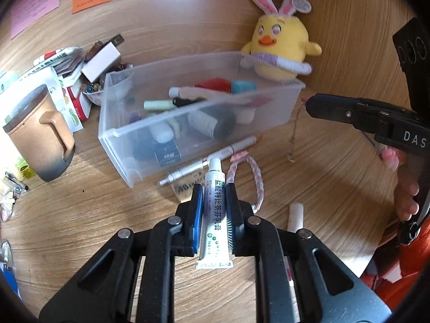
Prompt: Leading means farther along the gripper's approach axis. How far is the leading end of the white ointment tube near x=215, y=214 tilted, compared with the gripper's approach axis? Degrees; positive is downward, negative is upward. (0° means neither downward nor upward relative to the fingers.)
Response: -28

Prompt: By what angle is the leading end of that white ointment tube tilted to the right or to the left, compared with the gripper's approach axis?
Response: 0 degrees

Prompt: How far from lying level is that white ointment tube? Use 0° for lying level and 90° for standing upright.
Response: 4 degrees

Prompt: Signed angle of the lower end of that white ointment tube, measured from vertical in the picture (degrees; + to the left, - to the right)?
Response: 0

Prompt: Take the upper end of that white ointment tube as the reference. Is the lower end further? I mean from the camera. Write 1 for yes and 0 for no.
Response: 0

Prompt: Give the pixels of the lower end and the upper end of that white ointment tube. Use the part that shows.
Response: x=214, y=270 and x=215, y=158

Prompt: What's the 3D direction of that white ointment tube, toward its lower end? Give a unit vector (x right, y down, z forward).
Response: x=0.00, y=0.74, z=-0.67

